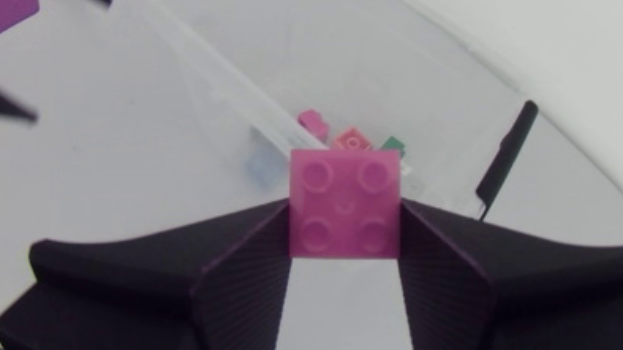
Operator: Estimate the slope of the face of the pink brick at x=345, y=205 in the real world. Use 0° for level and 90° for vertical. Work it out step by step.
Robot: Normal (right, down, forward): [-0.09, 0.04, -1.00]
Up: [0.12, -0.48, -0.87]
Result: 34 degrees
